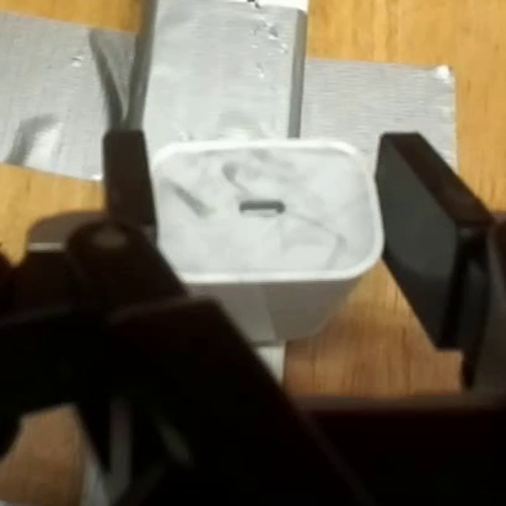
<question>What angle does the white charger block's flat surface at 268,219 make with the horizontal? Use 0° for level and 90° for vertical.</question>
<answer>7°</answer>
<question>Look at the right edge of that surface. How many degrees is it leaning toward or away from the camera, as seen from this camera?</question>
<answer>away by 5°</answer>
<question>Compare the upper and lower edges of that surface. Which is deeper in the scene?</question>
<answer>upper</answer>
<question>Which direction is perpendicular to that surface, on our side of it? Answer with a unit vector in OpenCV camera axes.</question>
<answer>(0.06, -0.33, -0.94)</answer>
